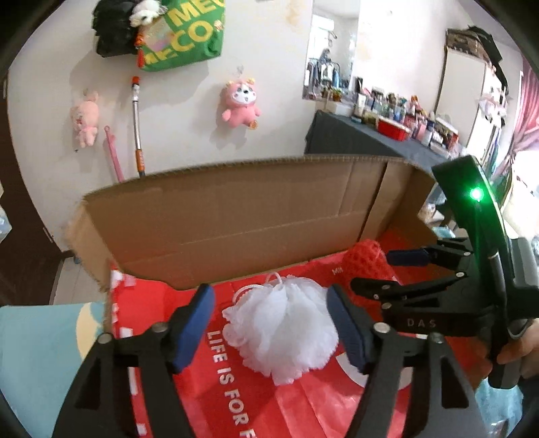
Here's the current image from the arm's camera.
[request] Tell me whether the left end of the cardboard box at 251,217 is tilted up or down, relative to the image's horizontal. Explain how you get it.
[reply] Ends: left 69,249; right 435,196
Result: down
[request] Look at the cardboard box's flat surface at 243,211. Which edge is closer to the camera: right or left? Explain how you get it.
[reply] Normal (right, down, forward): (0.33, 0.62, -0.71)
Result: the left edge
